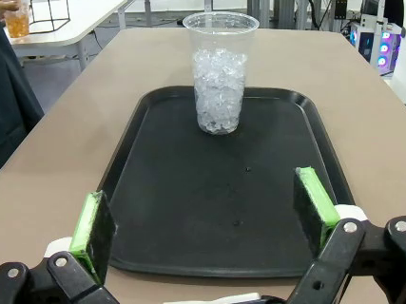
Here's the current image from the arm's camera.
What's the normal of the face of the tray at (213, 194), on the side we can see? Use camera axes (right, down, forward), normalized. [-0.02, -0.79, -0.61]
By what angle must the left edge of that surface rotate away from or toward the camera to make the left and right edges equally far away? 0 degrees
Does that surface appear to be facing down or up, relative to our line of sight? Up
